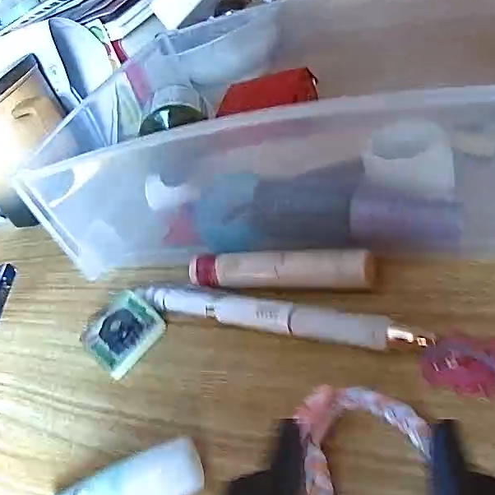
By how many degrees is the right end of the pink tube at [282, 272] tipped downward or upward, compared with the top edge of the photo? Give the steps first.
Ends: right [377, 271]; left [187, 273]
Result: 0 degrees

